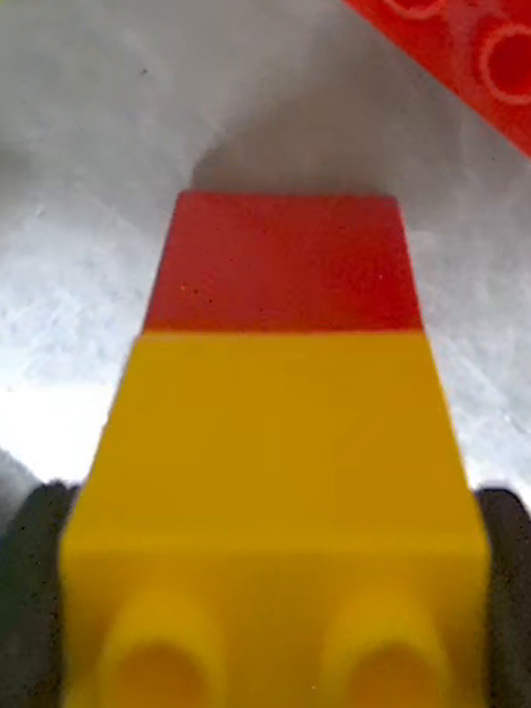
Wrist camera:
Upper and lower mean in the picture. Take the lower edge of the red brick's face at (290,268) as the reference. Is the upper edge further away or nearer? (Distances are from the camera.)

Further away

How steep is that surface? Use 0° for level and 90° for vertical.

86°

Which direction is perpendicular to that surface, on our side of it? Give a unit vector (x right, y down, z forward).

(0.00, -0.90, -0.44)

